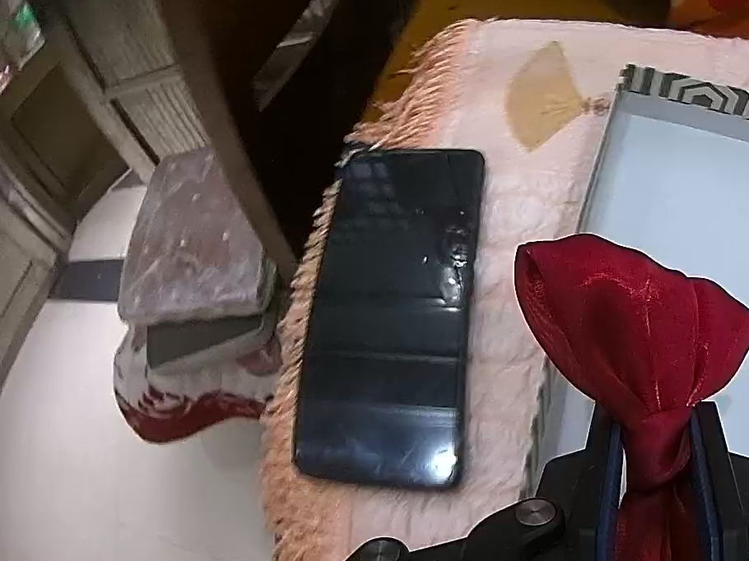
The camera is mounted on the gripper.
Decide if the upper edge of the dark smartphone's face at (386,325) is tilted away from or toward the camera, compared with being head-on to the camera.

Away.

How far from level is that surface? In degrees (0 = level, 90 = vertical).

1°.

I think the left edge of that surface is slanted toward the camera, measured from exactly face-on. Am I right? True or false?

False.

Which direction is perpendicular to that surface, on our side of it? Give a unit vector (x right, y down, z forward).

x=-0.30, y=-0.41, z=-0.86

